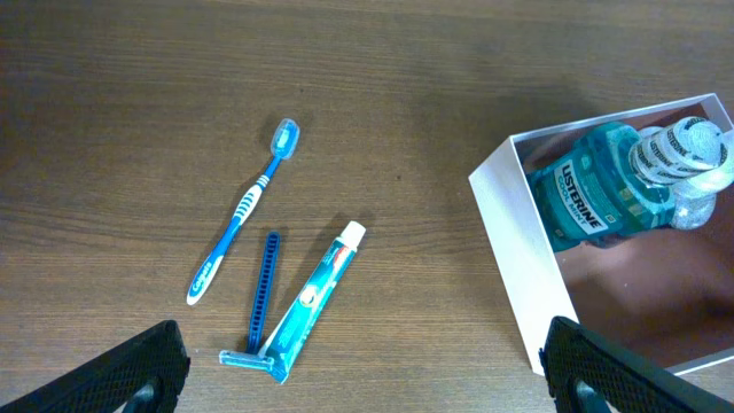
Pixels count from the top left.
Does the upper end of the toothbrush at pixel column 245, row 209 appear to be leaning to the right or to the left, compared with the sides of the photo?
to the right

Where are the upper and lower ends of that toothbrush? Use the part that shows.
column 298, row 123 and column 187, row 303

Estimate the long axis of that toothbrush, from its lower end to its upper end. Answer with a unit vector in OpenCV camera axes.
[0.44, -0.85, 0.27]

